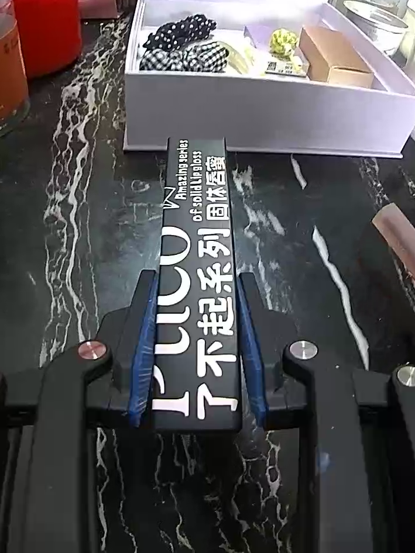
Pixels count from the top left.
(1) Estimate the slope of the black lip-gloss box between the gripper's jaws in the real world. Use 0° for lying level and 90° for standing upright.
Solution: 3°
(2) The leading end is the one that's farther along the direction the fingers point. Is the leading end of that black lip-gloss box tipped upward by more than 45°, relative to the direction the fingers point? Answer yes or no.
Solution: no
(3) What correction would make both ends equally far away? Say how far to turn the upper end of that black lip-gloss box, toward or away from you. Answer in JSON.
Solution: {"turn": "toward", "degrees": 29}
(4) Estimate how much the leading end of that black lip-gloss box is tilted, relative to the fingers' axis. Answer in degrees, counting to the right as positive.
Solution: 1
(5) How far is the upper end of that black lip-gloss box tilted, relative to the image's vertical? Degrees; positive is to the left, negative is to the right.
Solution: 0
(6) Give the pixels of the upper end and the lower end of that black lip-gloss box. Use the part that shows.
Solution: 197,138 and 196,431
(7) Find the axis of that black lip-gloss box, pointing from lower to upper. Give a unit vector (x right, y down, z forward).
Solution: [-0.01, -0.90, 0.43]
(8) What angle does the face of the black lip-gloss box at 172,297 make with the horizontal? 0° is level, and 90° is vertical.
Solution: 5°
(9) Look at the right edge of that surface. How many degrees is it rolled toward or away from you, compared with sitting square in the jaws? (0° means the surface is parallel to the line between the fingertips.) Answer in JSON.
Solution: {"direction": "none", "degrees": 0}
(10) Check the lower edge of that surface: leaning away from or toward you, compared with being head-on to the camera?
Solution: toward
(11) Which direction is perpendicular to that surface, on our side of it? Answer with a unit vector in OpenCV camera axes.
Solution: [0.04, -0.43, -0.90]
